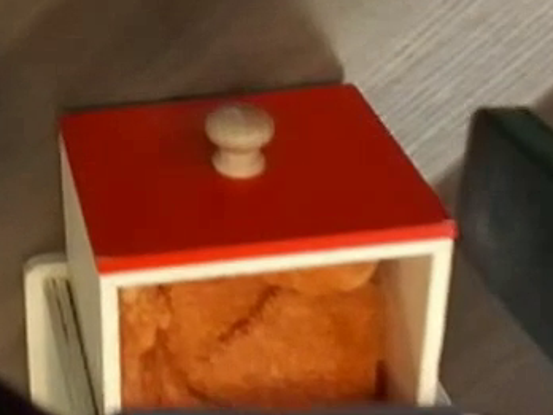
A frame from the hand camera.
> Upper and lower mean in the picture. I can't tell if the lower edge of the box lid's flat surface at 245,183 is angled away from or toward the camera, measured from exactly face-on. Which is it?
toward
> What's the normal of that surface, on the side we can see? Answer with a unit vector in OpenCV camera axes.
(0.02, -0.80, -0.60)
